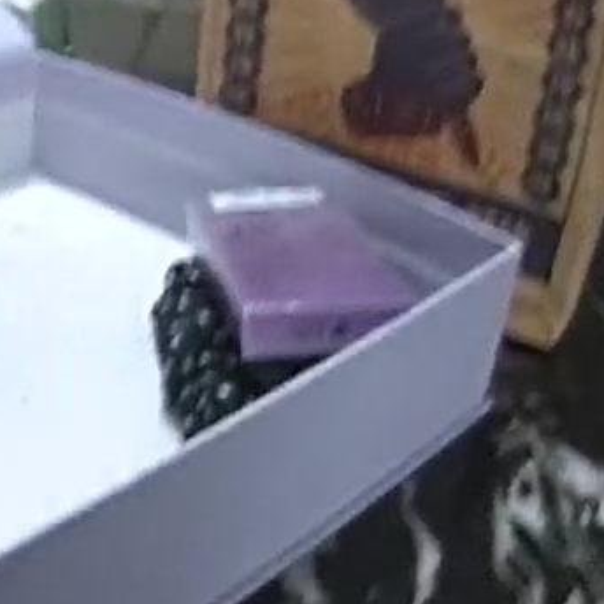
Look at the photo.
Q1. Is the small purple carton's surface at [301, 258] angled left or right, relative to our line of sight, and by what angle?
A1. right by 2 degrees

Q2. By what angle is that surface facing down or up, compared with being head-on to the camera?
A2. up by 66 degrees

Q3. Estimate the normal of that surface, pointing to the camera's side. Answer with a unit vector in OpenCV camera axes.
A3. x=0.02, y=-0.90, z=-0.44

